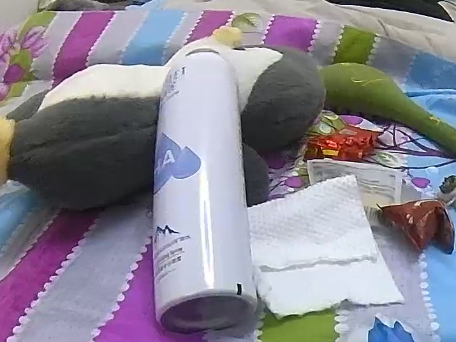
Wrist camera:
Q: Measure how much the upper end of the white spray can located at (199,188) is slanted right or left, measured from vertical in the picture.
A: 3 deg left.
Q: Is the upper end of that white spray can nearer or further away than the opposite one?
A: Further away.
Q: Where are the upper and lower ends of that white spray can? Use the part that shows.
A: (197,48) and (214,329)
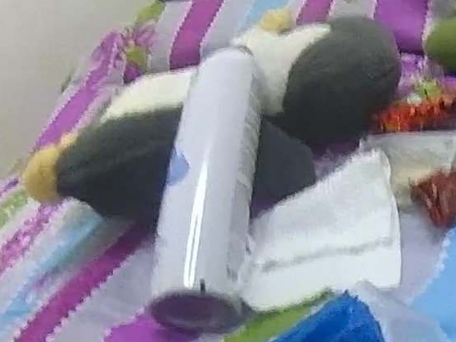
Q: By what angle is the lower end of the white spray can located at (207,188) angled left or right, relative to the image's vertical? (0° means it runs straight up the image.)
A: 8 deg left.
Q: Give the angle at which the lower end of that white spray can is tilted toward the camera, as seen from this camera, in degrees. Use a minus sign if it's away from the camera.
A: 39
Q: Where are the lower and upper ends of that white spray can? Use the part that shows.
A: (193,331) and (233,47)
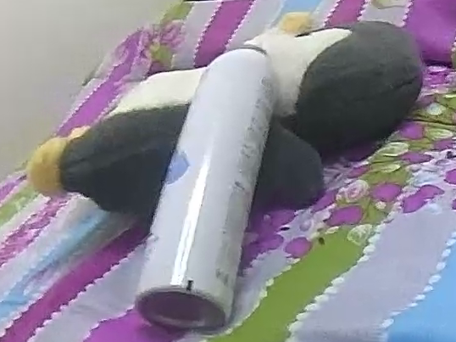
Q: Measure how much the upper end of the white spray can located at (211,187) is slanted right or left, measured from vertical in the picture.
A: 14 deg right.
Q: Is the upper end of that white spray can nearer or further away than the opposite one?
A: Further away.
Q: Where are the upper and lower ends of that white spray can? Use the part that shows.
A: (252,47) and (182,330)
